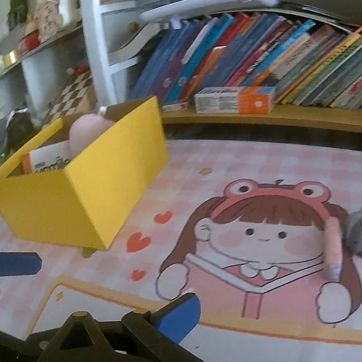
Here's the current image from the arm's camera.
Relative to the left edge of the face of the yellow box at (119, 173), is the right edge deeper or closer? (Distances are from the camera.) deeper
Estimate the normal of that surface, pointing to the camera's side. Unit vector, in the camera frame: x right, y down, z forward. x=0.91, y=0.01, z=-0.42
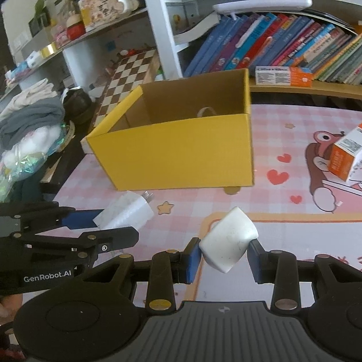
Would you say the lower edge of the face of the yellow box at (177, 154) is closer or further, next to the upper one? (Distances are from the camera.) further
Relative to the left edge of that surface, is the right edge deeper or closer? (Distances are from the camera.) closer
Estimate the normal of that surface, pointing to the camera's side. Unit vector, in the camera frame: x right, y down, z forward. x=-0.21, y=0.71, z=-0.67
